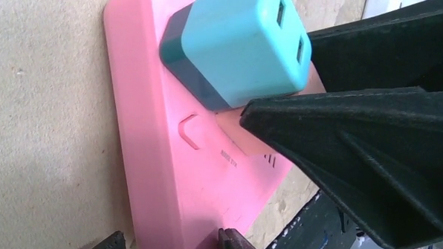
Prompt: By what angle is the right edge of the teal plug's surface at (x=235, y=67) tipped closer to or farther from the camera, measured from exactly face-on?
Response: 10 deg closer to the camera.

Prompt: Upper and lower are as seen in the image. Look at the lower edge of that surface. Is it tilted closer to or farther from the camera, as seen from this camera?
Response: Farther from the camera.

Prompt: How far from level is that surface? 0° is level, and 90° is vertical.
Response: 73 deg.

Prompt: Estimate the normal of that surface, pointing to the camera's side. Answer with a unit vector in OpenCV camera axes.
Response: (-0.15, 0.79, -0.59)

